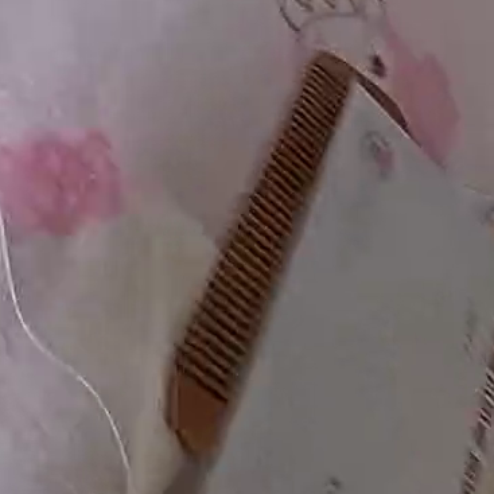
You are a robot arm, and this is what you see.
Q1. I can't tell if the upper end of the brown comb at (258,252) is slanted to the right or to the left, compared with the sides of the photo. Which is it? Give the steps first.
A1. Ends: upper (337,56); lower (178,449)
Result: To the right

